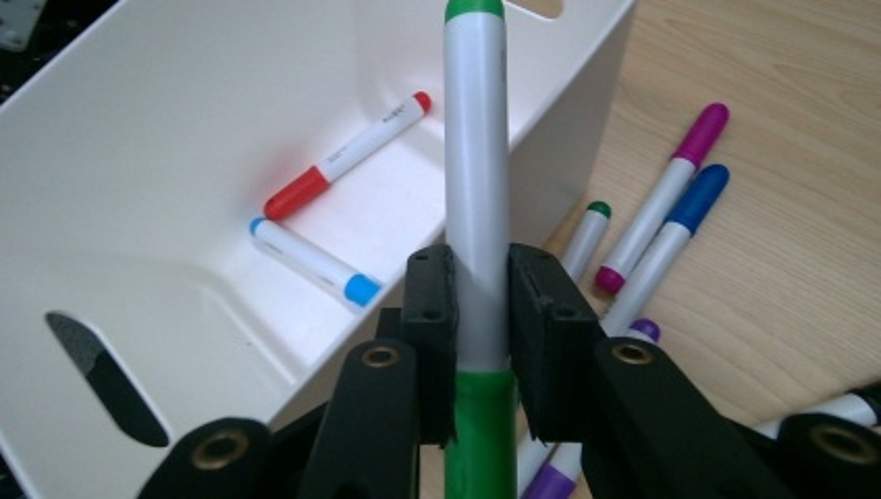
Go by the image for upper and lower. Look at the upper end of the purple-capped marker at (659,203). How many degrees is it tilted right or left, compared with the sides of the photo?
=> 33° right.
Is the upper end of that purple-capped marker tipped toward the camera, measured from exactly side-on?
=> No.
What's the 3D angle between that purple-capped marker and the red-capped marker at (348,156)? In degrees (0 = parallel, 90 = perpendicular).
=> 16°.
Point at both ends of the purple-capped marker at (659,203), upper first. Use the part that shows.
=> (723,104) and (602,289)
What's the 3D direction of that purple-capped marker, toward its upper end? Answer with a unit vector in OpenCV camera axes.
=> x=0.59, y=-0.79, z=0.17
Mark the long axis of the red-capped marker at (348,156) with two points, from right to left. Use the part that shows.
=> (429,97) and (266,217)
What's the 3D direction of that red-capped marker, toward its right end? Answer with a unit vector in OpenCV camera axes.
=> x=0.78, y=-0.61, z=0.10
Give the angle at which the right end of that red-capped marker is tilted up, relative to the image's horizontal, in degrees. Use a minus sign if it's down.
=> 36
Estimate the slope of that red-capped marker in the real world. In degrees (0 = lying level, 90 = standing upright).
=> 1°.
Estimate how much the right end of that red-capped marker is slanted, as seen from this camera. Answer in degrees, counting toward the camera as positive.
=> -4
